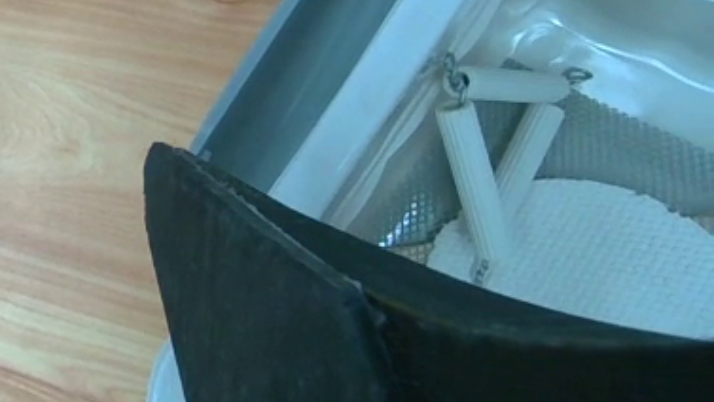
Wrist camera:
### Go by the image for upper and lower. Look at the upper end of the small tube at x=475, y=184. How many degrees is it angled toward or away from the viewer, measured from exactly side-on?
32 deg toward the viewer

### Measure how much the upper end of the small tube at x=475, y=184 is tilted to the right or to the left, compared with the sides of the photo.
15 deg to the left

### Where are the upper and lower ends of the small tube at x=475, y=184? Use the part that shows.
x=454, y=105 and x=498, y=267

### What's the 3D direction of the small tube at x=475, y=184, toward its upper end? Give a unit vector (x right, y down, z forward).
(-0.20, -0.82, -0.53)

